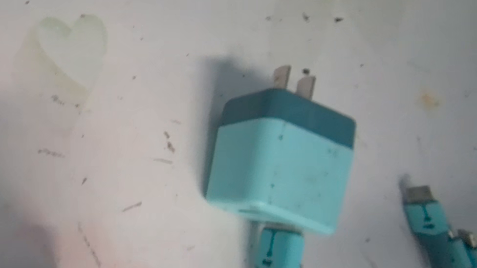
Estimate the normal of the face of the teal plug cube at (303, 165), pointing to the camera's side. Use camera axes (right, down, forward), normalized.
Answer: (0.71, -0.21, -0.68)
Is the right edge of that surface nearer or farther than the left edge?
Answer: farther
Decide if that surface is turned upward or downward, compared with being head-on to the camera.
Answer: up
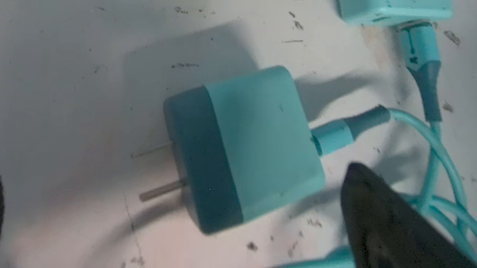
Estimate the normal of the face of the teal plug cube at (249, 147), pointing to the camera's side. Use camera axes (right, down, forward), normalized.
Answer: (0.33, 0.02, -0.95)
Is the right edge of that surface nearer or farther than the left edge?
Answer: farther
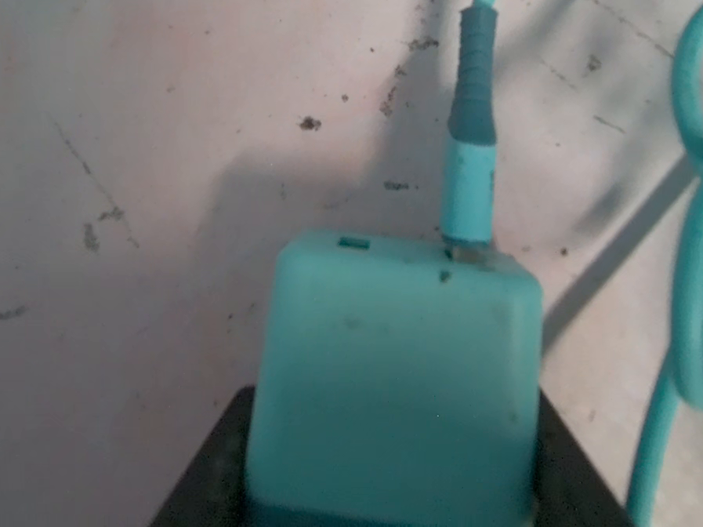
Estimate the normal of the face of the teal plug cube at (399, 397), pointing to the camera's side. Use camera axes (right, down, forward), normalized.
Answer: (-0.12, 0.15, -0.98)
